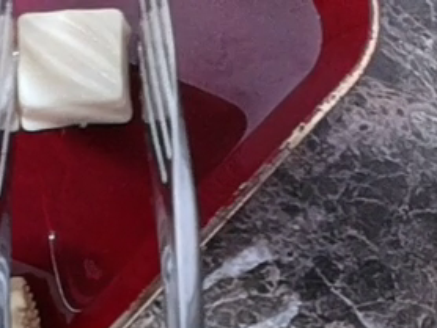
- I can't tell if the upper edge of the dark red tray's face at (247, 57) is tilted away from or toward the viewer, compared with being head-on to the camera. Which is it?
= away from the viewer
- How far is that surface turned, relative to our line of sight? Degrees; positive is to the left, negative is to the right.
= -11
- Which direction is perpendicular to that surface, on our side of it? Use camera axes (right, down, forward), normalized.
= x=0.13, y=-0.15, z=-0.98
